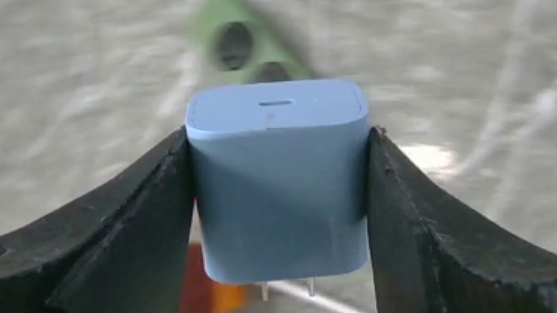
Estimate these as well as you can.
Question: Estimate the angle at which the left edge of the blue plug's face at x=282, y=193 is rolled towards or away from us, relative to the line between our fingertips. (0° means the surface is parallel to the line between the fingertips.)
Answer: towards us by 3 degrees

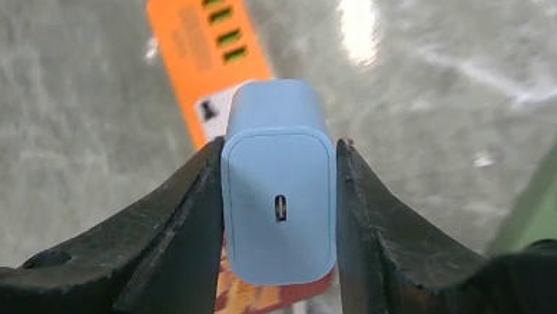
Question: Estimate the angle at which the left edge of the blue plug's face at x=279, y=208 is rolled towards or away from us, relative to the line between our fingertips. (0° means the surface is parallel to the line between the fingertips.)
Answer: towards us by 5 degrees

